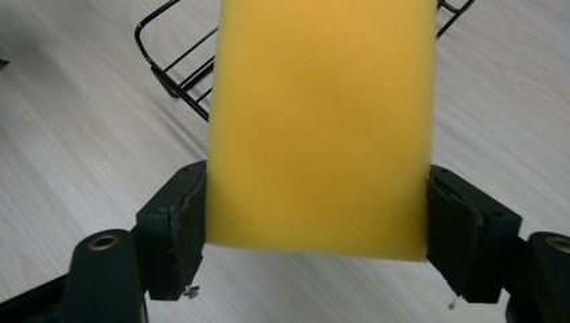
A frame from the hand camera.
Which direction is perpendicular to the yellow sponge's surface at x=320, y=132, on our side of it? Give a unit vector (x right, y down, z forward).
x=-0.05, y=-0.02, z=-1.00
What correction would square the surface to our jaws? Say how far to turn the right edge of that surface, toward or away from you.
Turn it 4° away from me.
